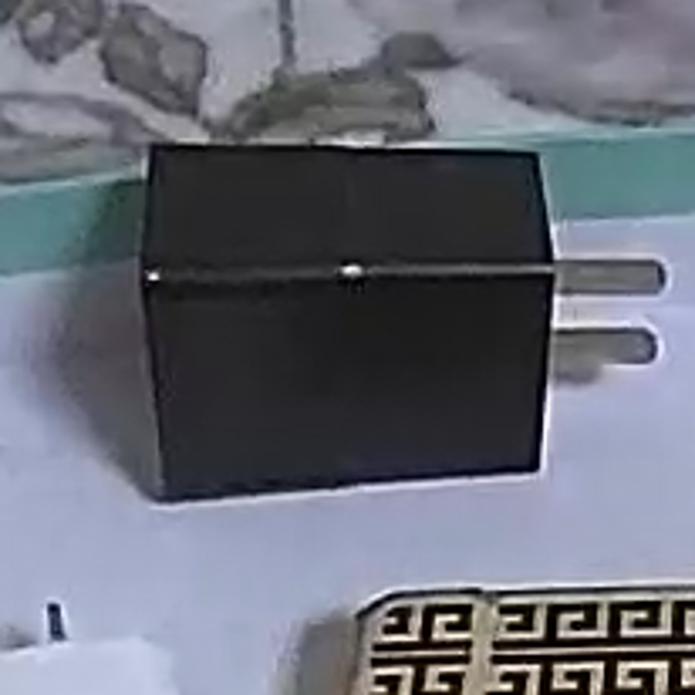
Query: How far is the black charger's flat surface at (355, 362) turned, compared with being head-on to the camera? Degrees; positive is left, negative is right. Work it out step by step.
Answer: Normal (right, down, forward): (0.05, 0.65, -0.76)
Result: -4
